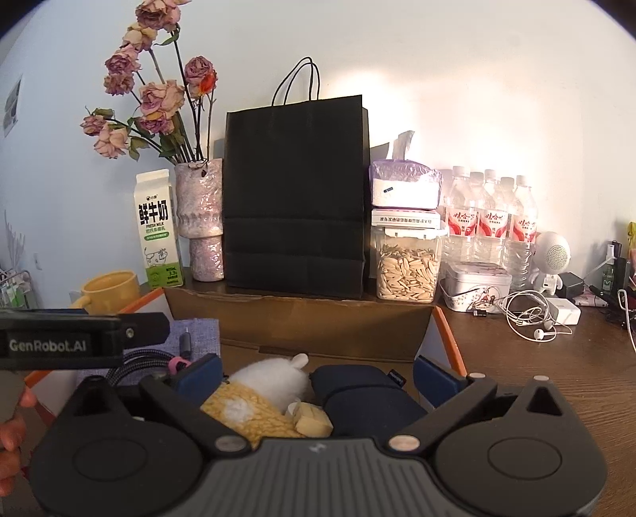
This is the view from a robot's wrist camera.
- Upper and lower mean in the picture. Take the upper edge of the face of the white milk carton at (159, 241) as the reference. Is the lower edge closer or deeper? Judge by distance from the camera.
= deeper
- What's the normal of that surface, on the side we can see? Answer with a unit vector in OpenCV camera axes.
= [0.40, 0.22, -0.89]
